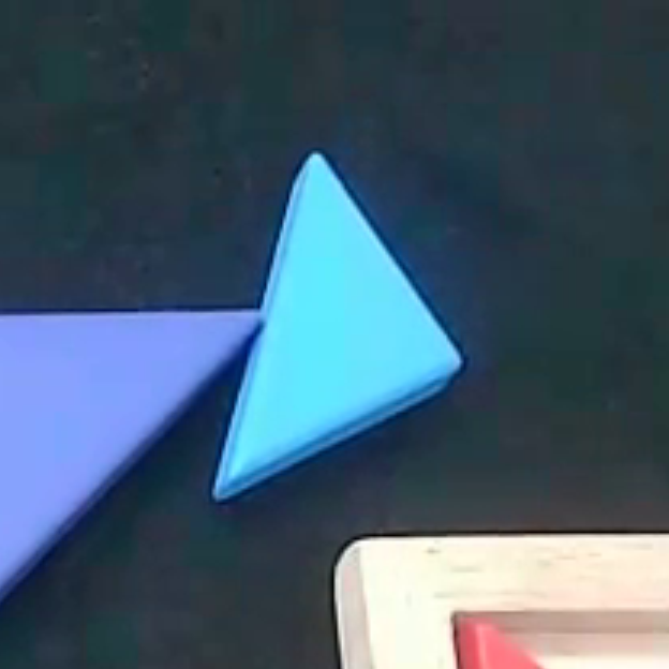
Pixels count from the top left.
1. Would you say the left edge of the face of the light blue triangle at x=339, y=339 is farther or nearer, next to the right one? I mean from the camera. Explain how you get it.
Normal (right, down, forward): x=0.31, y=-0.46, z=-0.83
Result: nearer
